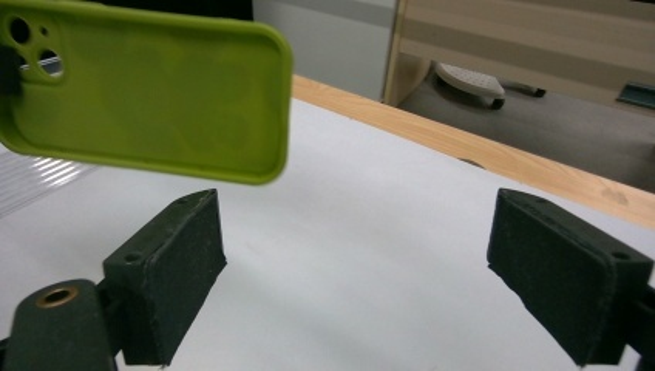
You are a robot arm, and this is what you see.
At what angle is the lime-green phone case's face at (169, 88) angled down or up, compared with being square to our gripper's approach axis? 4° down.
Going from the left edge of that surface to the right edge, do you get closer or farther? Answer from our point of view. Closer.
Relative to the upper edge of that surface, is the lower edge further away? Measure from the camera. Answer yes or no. Yes.
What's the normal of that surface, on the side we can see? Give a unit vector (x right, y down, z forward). (-0.13, 0.37, -0.92)
